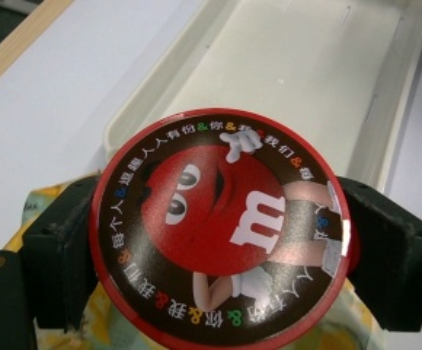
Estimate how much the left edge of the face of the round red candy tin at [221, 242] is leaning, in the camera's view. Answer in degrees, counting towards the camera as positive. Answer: 4
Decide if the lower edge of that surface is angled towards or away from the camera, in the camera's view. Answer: towards
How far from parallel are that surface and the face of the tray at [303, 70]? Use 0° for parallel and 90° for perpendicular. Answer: 6°
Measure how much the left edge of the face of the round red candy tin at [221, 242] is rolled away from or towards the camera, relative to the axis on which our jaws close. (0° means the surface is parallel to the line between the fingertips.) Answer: away by 2°
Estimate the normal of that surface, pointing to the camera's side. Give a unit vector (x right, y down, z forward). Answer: x=0.04, y=-0.38, z=-0.92
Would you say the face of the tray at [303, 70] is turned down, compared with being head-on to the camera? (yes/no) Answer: no
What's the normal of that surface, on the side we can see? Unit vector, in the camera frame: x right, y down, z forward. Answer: x=-0.04, y=-0.46, z=-0.89
